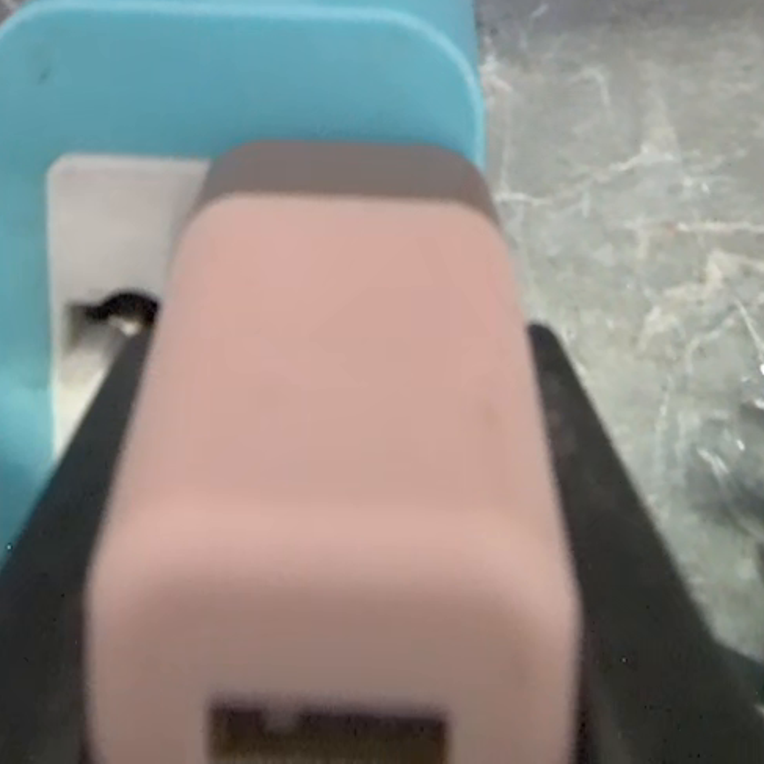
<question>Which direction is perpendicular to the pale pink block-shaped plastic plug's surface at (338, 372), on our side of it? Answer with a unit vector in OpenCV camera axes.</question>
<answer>[0.04, -0.81, -0.58]</answer>
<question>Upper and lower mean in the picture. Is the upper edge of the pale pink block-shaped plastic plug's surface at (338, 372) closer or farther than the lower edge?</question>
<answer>farther</answer>
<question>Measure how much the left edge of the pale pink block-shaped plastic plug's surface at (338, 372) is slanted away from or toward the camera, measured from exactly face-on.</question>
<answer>toward by 3°</answer>
